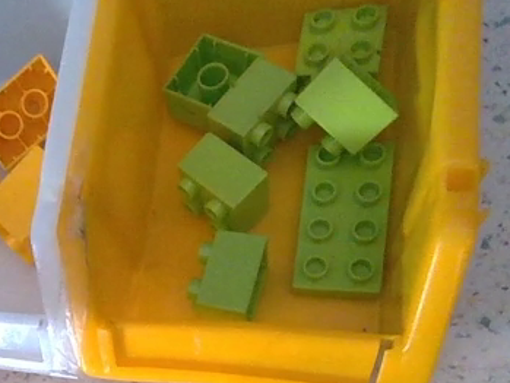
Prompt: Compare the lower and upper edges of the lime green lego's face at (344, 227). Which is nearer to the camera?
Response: Lower

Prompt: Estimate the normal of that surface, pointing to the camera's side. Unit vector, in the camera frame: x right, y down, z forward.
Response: (-0.06, -0.43, -0.90)

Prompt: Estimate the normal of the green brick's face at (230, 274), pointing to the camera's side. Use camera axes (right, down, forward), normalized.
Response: (-0.01, -0.46, -0.89)

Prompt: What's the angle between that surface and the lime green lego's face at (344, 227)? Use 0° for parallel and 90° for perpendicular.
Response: 4°

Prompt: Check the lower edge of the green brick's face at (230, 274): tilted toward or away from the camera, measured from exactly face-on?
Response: Toward

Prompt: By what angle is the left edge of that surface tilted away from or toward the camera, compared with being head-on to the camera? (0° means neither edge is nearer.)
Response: Away by 2°

